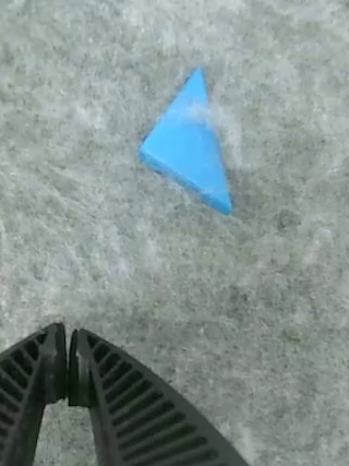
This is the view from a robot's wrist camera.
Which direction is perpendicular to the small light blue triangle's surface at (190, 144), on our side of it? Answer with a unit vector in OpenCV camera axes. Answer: x=0.31, y=-0.27, z=-0.91
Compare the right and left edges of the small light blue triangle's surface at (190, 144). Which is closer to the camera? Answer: the left edge
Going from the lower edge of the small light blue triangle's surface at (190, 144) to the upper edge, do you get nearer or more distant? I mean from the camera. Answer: more distant
